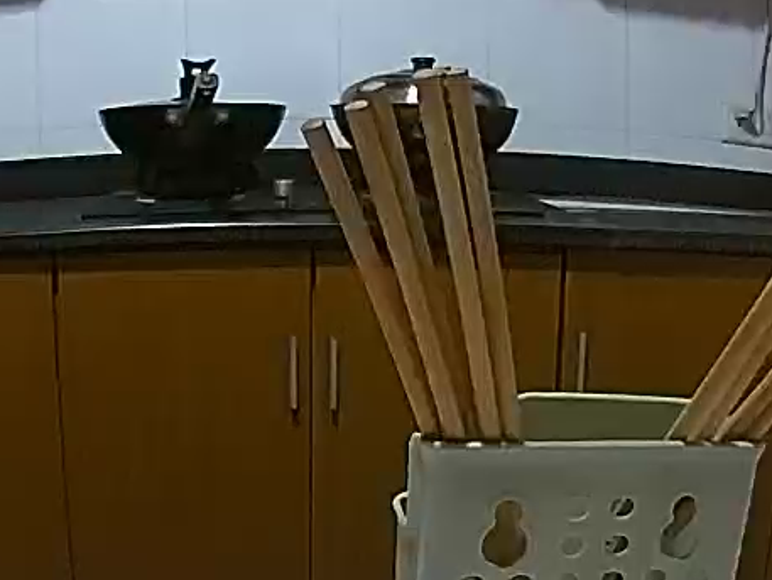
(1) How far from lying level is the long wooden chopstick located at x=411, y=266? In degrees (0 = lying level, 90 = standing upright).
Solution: 63°
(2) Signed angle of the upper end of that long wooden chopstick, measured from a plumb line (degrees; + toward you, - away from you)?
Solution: 23
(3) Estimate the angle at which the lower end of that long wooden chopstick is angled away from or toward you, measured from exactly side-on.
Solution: 29° away from me
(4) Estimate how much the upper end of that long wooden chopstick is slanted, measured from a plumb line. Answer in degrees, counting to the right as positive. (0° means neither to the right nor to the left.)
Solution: -15
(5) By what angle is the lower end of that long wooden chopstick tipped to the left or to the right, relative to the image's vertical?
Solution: 15° to the right
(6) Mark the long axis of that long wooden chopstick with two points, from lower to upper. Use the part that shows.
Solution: x=454, y=436 and x=364, y=98
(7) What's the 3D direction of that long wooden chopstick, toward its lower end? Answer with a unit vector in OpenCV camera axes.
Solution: [0.23, 0.84, 0.49]
